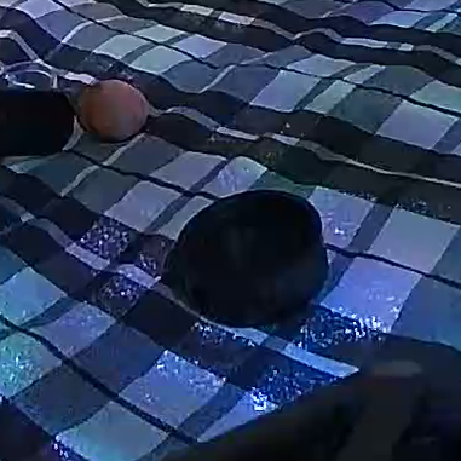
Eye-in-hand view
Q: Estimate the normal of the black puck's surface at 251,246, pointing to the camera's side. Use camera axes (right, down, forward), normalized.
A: (-0.33, -0.72, -0.61)
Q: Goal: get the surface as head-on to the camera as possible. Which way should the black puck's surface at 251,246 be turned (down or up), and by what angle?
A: Turn it down by 48°
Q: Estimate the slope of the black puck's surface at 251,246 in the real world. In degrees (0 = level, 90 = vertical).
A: 8°
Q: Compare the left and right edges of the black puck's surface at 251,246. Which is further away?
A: The left edge
